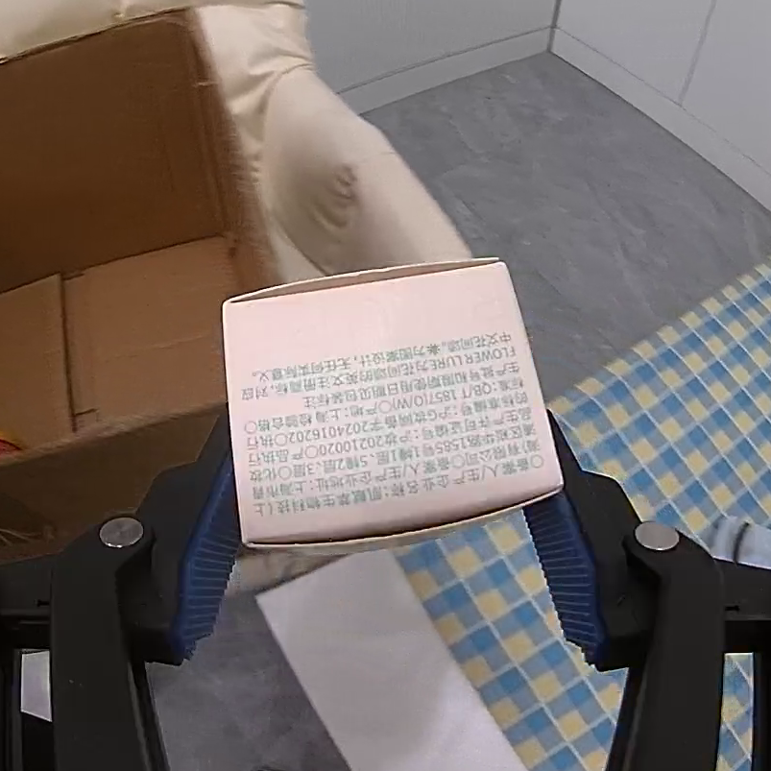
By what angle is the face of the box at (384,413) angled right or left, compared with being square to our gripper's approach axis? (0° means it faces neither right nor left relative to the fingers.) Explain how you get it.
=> Normal (right, down, forward): x=0.02, y=-0.29, z=-0.96
Fingers: x=-0.01, y=-0.44, z=0.90
Result: 1° right.
